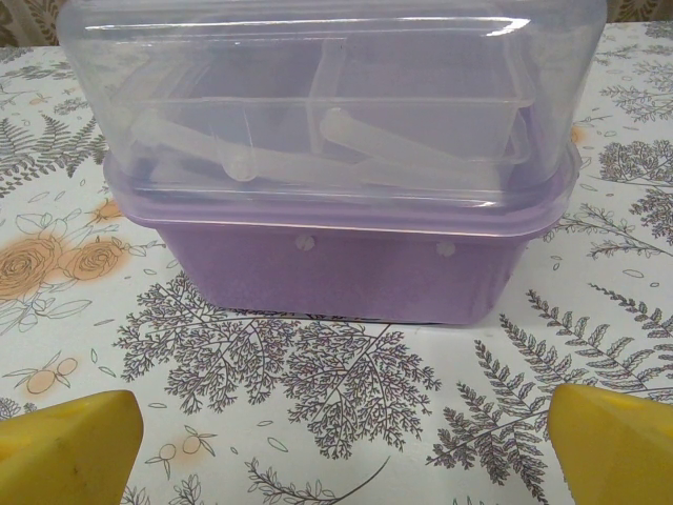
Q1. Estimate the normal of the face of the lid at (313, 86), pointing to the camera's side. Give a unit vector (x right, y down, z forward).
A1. [-0.12, 0.68, -0.72]

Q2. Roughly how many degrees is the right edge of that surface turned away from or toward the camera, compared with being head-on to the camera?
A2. toward the camera by 10°

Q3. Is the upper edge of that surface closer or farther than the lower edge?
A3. closer

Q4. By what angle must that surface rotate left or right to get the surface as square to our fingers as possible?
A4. turn it right by 7°

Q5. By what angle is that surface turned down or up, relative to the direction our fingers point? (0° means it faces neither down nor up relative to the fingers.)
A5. down by 18°

